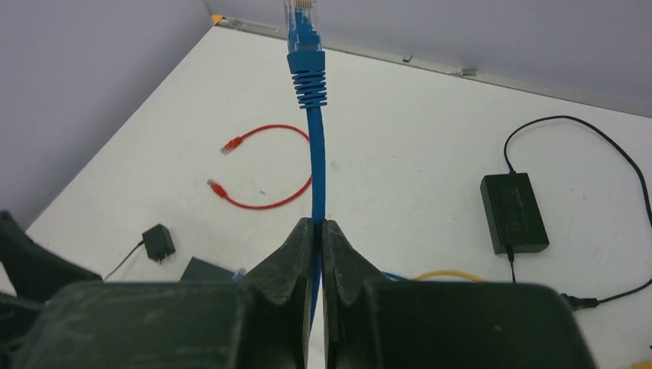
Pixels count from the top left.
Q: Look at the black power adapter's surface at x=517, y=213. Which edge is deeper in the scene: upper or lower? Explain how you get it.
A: Normal (right, down, forward): x=-0.19, y=-0.48, z=-0.86
Result: Upper.
